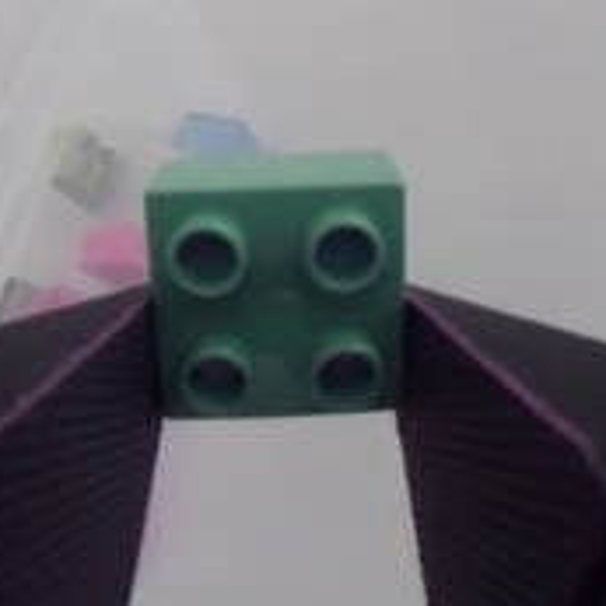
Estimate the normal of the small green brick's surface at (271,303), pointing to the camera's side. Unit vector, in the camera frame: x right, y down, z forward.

[0.02, 0.37, -0.93]

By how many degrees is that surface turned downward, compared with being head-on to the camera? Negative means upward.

22

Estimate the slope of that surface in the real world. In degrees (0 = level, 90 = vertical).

46°

